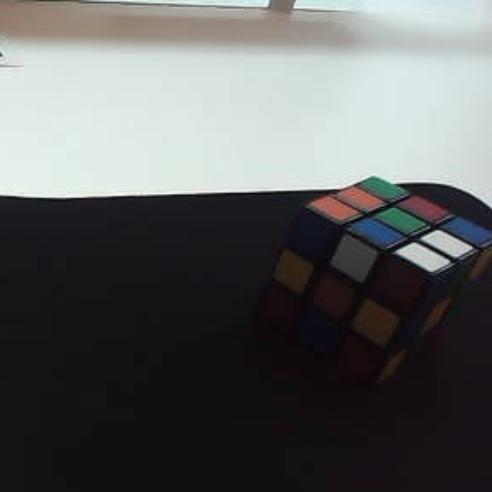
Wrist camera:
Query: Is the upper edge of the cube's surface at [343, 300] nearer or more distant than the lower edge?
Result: Nearer.
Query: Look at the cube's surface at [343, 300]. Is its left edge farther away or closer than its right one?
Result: Farther away.
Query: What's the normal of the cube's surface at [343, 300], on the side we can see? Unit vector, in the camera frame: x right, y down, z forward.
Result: x=-0.56, y=0.25, z=-0.79
